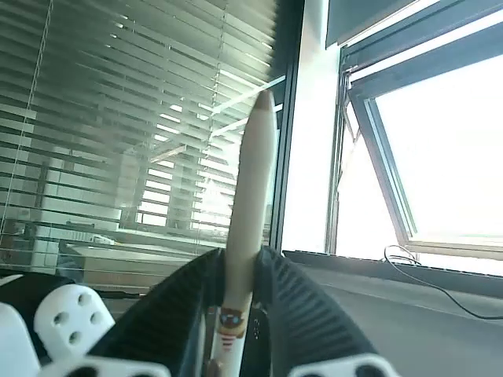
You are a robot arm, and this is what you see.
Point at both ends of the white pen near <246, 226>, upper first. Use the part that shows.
<267, 90> and <223, 376>
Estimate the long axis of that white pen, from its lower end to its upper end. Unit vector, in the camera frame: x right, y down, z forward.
x=0.15, y=-0.98, z=-0.16
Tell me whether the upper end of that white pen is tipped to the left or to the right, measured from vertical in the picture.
To the right.
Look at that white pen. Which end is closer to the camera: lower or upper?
The upper end.
